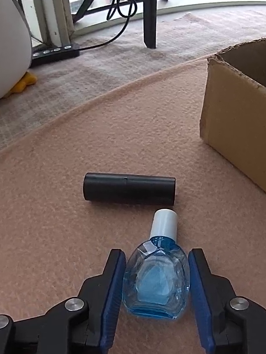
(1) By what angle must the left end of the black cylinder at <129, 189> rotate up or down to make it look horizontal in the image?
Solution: Turn it down by 5 deg.
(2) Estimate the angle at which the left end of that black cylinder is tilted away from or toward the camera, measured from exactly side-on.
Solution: Away by 7 deg.
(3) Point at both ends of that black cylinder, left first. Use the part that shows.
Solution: <83, 185> and <174, 194>
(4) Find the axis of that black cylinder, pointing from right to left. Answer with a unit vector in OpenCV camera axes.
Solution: [-0.99, -0.09, 0.11]
